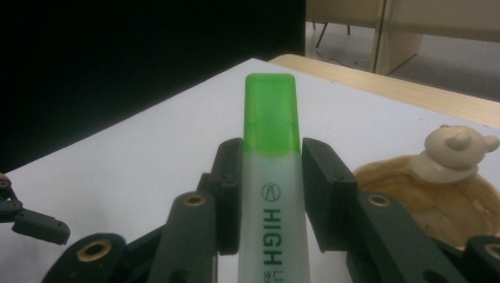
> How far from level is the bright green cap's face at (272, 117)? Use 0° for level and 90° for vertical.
29 degrees
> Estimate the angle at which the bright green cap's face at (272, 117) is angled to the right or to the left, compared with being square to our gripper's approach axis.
3 degrees left
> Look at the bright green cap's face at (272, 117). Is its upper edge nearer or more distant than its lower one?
more distant
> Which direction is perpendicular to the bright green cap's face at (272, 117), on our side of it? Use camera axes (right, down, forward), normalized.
[-0.04, -0.38, -0.92]
